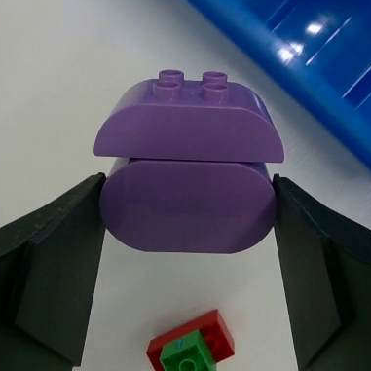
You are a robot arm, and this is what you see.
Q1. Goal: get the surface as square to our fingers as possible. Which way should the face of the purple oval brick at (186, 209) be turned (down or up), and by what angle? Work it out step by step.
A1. Normal (right, down, forward): [-0.04, 0.48, -0.88]
Fingers: [0.03, -0.84, 0.55]
Result: turn it down by 28 degrees

